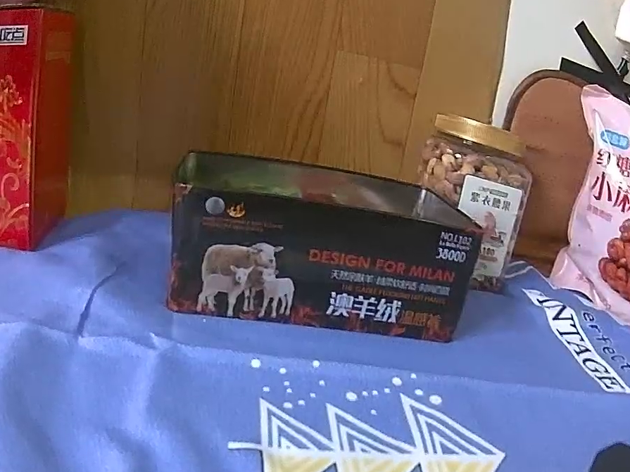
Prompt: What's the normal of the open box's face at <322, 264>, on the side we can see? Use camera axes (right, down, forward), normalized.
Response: x=0.17, y=0.32, z=-0.93

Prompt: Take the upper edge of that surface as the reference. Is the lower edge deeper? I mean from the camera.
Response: yes

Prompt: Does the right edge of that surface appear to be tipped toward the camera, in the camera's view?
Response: no

